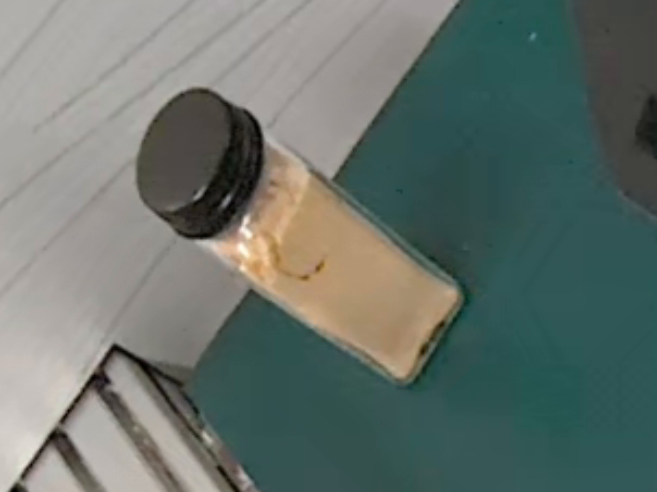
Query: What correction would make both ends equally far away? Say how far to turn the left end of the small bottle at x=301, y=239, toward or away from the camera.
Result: Turn it away from the camera by 27 degrees
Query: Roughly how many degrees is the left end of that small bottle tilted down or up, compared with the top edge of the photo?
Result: Up by 39 degrees
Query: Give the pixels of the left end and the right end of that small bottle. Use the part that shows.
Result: x=153, y=118 and x=435, y=348
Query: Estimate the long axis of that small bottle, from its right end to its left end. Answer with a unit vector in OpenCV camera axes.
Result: [-0.71, -0.53, -0.46]
